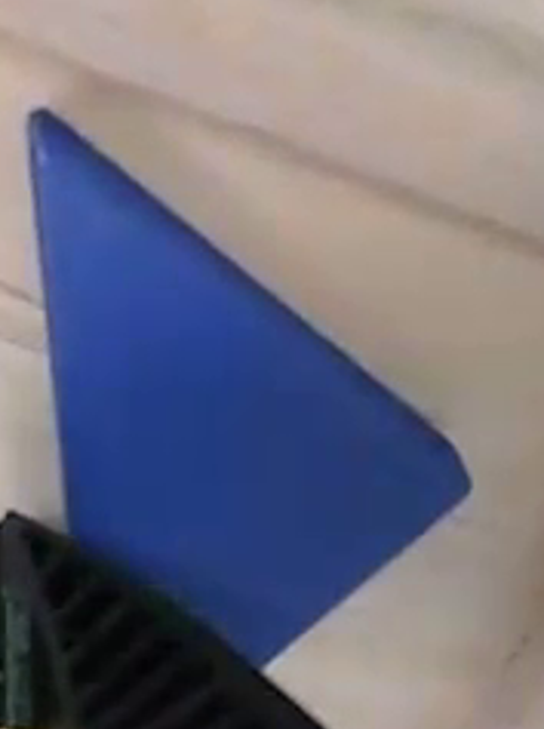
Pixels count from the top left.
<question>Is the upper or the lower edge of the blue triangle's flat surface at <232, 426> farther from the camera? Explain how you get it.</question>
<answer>Normal (right, down, forward): x=0.09, y=0.43, z=-0.90
Result: lower</answer>
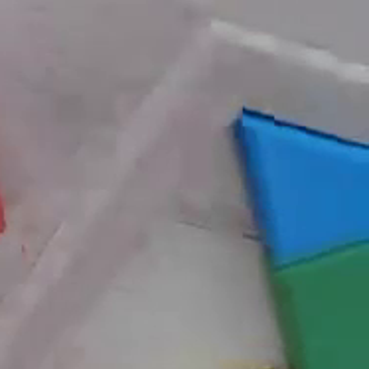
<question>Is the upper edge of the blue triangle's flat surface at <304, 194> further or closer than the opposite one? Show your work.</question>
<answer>Normal (right, down, forward): x=0.26, y=0.53, z=-0.80
Result: closer</answer>
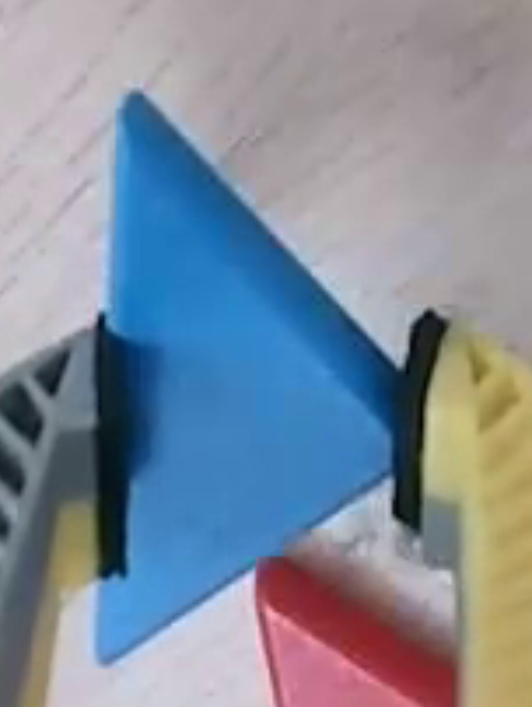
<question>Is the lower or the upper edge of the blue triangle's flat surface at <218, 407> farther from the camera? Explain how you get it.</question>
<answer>Normal (right, down, forward): x=-0.12, y=0.30, z=-0.95
Result: lower</answer>
